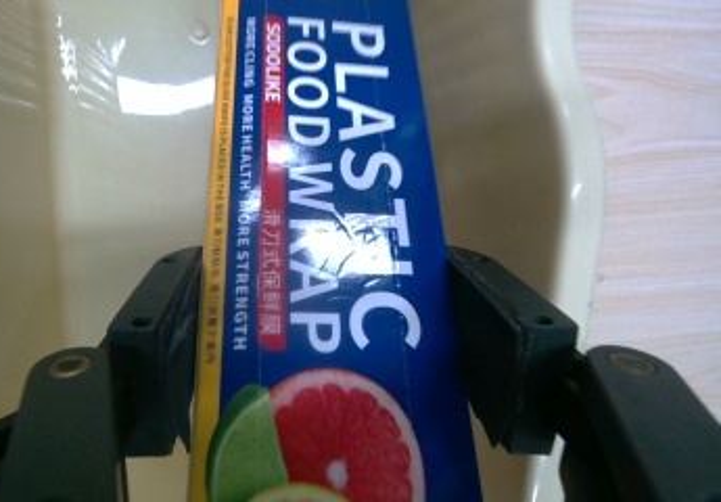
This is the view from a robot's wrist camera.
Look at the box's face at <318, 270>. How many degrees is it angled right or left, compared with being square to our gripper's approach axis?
Right by 8 degrees.
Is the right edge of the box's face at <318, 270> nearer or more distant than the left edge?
More distant.
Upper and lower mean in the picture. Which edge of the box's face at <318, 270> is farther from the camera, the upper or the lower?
Upper.
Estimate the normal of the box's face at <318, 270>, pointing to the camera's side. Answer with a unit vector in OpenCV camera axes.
x=0.28, y=-0.34, z=-0.90
